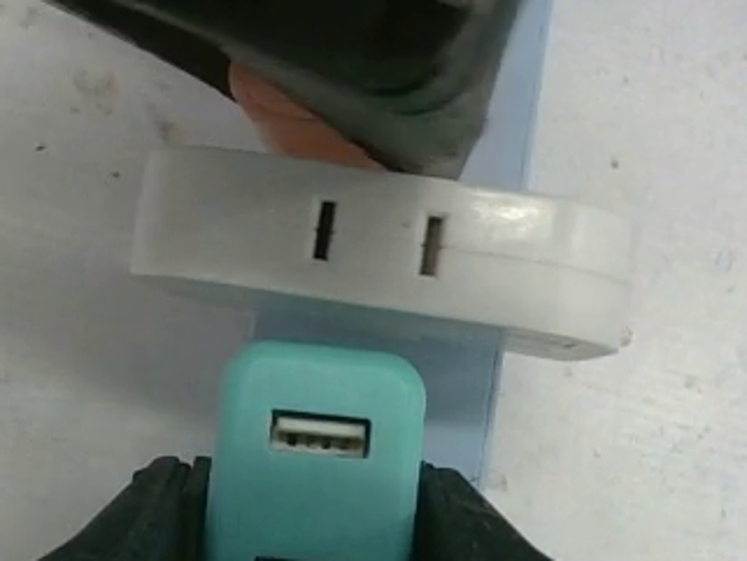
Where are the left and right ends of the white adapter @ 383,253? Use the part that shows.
139,203 and 630,304
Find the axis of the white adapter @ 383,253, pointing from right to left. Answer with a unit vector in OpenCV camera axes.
x=-0.98, y=-0.20, z=0.01
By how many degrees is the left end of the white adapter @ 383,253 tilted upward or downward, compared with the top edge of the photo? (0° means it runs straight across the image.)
12 deg up
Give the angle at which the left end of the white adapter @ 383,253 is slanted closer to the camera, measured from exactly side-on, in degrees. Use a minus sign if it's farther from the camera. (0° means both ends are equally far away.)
0
